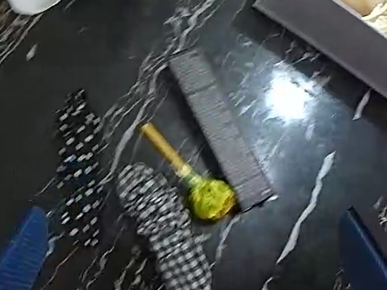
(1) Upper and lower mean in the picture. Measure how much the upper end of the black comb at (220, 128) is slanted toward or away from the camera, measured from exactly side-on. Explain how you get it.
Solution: Ends: upper (183, 51); lower (257, 206)
Axis, lower to upper (right, down, forward): x=-0.41, y=-0.89, z=0.18
Result: Away by 11°
